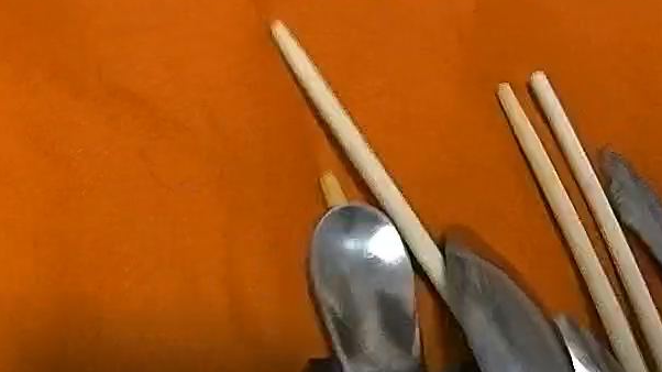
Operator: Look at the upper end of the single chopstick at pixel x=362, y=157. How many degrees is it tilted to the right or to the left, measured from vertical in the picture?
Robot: 34 degrees left
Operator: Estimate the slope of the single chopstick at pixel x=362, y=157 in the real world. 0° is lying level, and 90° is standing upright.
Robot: 2 degrees
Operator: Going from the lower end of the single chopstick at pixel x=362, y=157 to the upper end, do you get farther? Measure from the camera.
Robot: Yes
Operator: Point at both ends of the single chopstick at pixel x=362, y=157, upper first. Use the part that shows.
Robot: x=272, y=22 and x=452, y=292
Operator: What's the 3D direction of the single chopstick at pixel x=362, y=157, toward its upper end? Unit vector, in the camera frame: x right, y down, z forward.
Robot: [-0.51, -0.80, 0.32]
